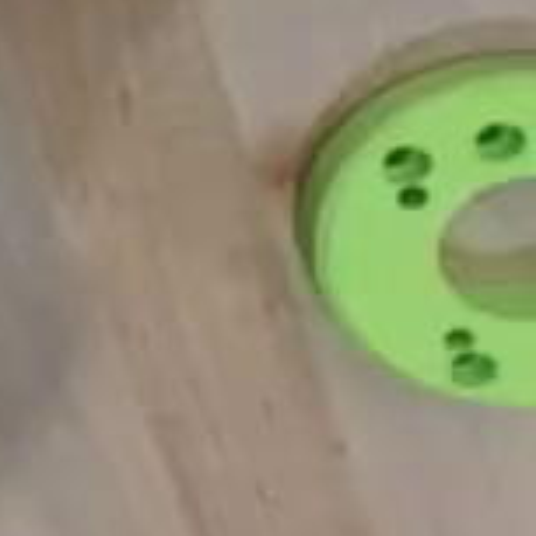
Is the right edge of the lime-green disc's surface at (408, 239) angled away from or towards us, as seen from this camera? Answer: away from us
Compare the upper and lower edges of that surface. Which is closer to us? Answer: the upper edge
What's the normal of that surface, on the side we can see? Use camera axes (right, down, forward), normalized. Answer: (0.21, 0.39, -0.90)
